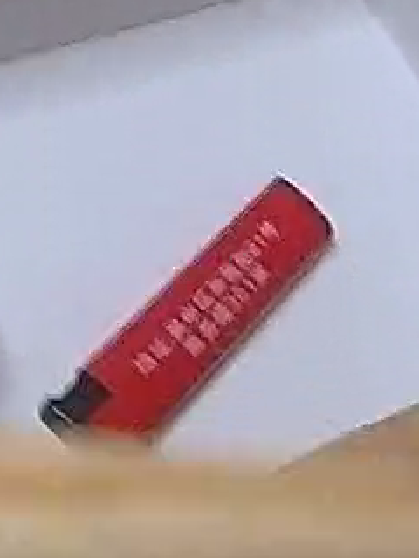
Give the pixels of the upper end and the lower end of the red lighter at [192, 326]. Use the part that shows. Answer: [313, 201] and [69, 448]
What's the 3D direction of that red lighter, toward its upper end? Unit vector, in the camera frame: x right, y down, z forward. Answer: x=0.63, y=-0.62, z=0.47
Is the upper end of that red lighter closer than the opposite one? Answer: no
